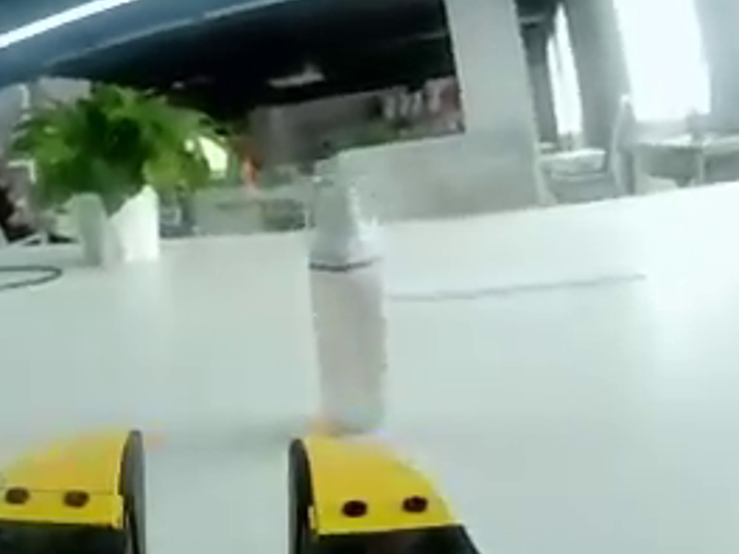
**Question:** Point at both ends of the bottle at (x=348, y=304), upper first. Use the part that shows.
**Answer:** (x=335, y=176) and (x=357, y=432)

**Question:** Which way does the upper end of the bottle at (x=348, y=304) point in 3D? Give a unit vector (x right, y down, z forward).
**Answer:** [-0.09, -0.98, -0.18]

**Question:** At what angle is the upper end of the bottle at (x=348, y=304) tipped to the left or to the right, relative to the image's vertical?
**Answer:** Left by 5°

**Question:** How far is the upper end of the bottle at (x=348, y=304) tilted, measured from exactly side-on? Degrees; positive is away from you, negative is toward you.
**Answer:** -14

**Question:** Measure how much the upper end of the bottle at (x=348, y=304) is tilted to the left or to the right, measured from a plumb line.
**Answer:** Right by 1°

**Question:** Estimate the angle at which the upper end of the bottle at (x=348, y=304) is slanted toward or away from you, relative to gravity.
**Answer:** Away by 1°

